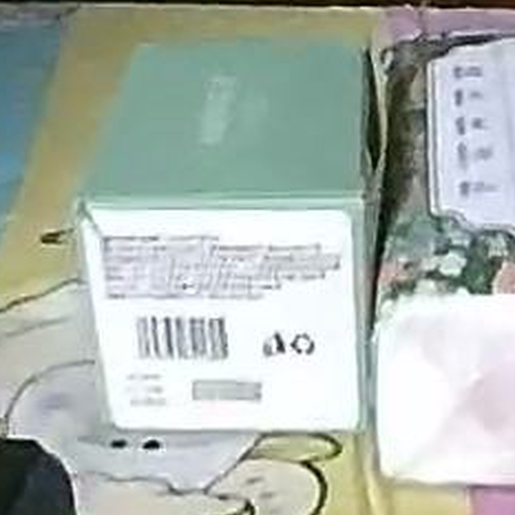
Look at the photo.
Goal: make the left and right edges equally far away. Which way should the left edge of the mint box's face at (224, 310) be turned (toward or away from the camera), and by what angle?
turn it toward the camera by 7 deg
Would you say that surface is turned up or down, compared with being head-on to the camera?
down
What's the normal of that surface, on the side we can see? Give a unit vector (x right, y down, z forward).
x=-0.08, y=0.51, z=-0.86
